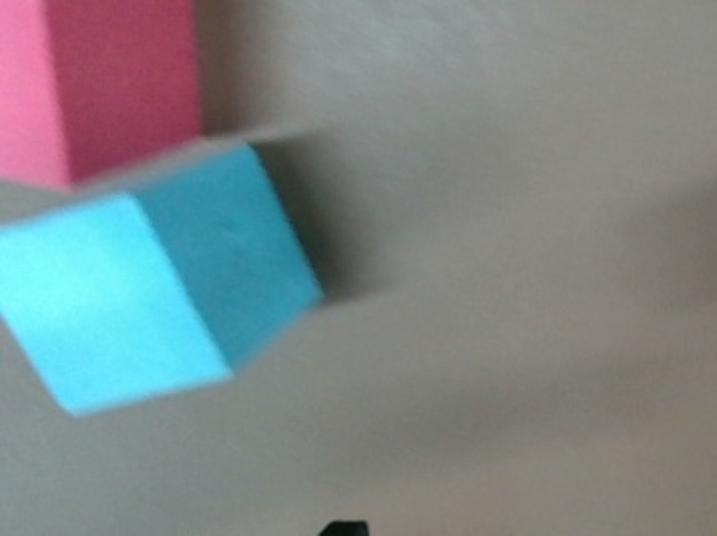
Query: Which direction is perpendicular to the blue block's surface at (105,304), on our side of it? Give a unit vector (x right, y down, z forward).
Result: (-0.41, 0.37, -0.84)
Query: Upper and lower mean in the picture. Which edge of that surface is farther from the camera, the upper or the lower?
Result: lower
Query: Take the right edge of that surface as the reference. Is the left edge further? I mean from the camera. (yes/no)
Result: yes
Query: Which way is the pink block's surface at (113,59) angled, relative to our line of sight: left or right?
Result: right
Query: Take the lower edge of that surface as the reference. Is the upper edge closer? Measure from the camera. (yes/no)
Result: yes
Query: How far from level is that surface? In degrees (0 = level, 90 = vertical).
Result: 90°
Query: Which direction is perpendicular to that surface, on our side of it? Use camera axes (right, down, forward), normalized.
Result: (0.92, 0.18, -0.35)
